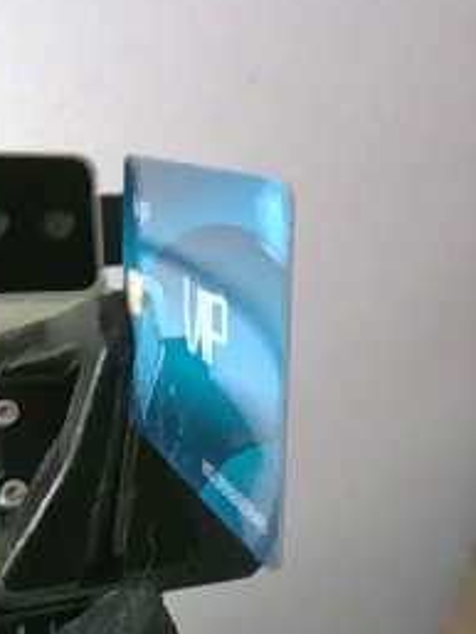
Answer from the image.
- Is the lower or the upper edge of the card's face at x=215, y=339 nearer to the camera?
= Upper.
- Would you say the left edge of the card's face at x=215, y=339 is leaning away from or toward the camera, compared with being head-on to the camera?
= Away.
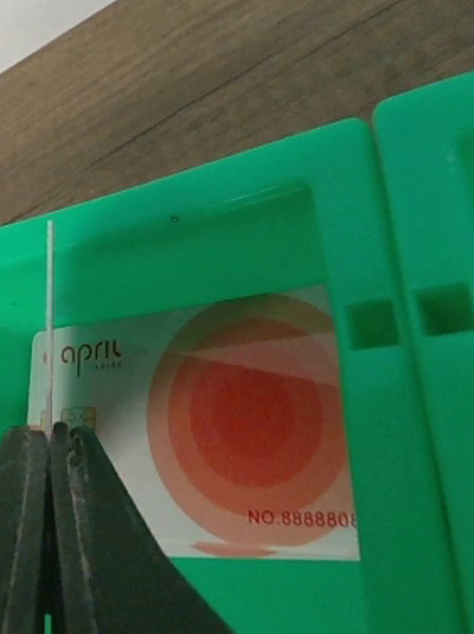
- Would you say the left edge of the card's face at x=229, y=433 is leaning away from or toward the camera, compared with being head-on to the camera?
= Away.
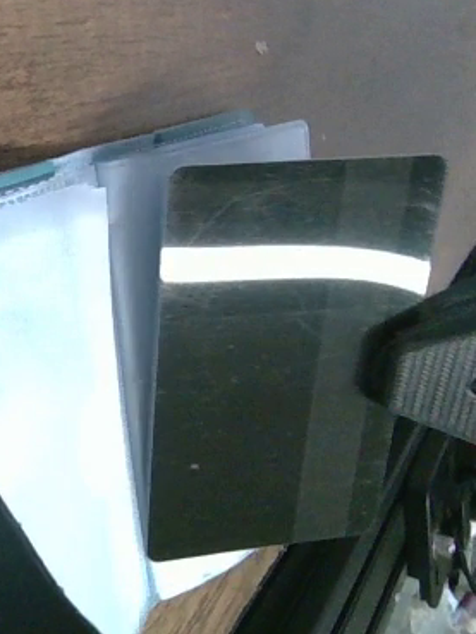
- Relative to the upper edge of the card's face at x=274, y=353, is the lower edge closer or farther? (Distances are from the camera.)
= Farther.
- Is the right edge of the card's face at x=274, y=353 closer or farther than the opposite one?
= Farther.
